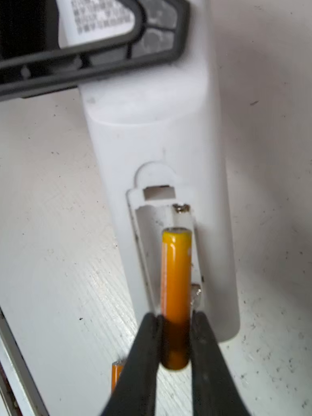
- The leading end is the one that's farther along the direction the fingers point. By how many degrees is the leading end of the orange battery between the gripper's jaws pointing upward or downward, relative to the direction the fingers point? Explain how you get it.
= Ends: upper (176, 227); lower (175, 369)
Axis, lower to upper (right, down, forward): x=0.00, y=-0.98, z=-0.21
Fingers: x=0.05, y=-0.56, z=0.83
Result: Upward by 68 deg.
